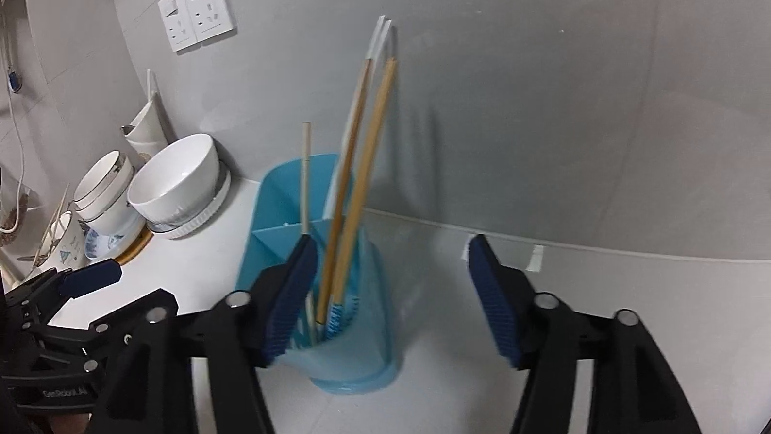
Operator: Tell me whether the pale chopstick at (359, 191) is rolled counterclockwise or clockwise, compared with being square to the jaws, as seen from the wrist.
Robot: Clockwise.
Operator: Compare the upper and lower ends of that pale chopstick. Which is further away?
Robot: The lower end.
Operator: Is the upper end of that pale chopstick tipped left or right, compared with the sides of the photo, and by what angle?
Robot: 13 degrees right.
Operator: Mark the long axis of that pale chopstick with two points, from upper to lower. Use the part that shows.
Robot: (393, 57) and (330, 326)
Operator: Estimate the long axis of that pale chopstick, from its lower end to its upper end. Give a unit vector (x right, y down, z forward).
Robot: (0.23, -0.95, -0.19)
